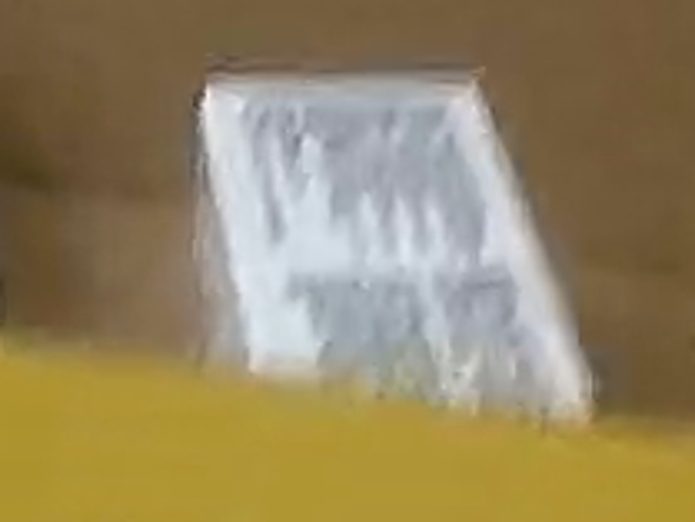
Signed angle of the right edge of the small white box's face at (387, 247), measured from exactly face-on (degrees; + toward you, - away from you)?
-7

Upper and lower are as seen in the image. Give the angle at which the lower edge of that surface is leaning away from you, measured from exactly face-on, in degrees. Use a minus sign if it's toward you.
-58

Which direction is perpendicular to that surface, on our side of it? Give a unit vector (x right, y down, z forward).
(0.06, -0.84, -0.54)

